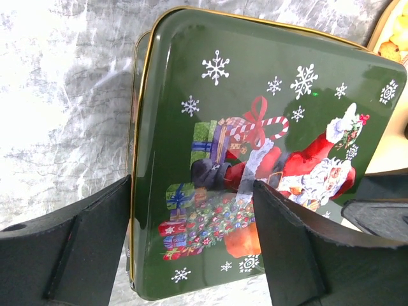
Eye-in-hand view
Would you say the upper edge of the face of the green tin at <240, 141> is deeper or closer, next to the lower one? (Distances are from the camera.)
Closer
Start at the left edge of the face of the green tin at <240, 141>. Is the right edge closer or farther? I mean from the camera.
Farther
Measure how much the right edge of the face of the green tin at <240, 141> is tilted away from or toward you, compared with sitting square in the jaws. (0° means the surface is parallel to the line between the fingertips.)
Away by 23 deg
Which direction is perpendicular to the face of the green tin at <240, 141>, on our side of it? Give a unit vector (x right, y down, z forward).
x=0.38, y=0.41, z=-0.83
